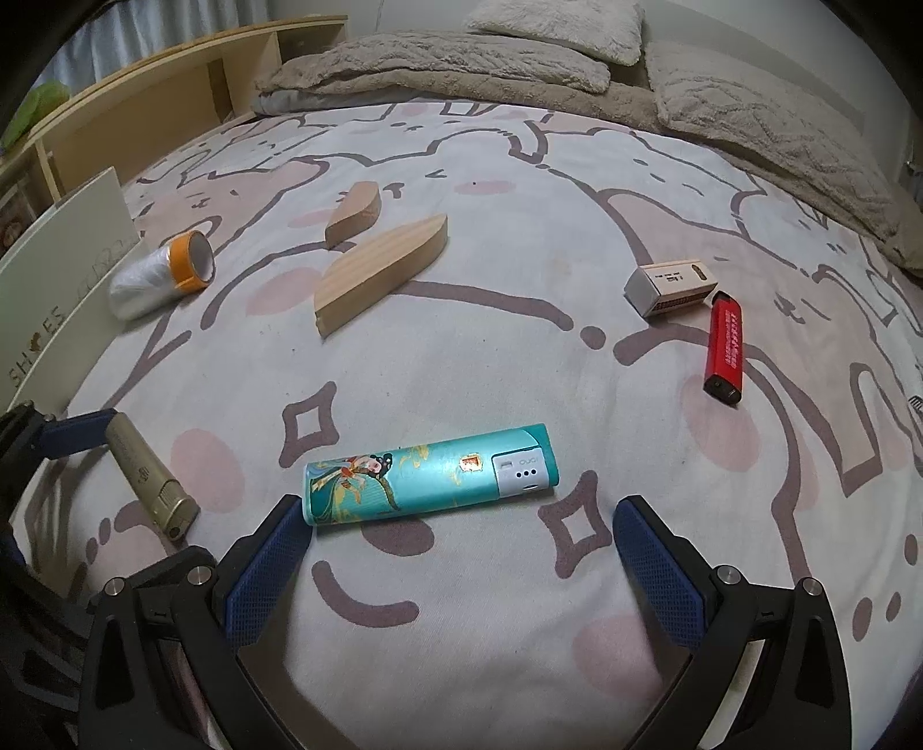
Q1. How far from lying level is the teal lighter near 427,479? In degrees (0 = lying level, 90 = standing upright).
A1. 0°

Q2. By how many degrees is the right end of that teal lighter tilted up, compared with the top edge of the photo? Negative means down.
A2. 11

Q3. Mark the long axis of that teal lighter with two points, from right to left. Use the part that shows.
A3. 554,451 and 301,499

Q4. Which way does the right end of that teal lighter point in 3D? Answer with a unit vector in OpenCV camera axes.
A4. (0.98, -0.18, 0.11)

